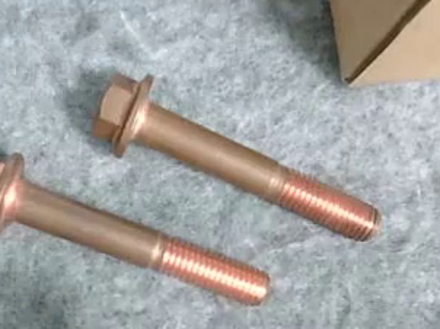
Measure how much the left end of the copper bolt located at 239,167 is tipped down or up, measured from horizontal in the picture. Up by 25 deg.
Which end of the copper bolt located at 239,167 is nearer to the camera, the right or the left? Left.
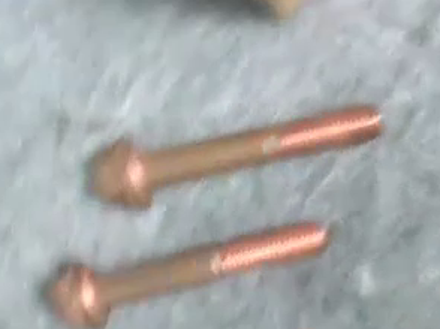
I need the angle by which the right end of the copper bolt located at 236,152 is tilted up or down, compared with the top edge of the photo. Up by 12 deg.
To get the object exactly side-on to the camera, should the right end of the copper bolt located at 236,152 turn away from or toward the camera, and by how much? Turn it away from the camera by 4 deg.
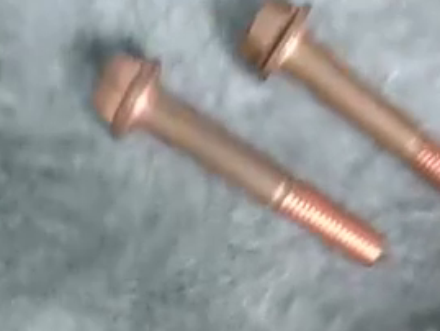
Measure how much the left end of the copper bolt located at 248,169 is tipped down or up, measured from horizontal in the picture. Up by 32 deg.
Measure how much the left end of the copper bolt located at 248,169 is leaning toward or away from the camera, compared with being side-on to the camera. Toward by 5 deg.
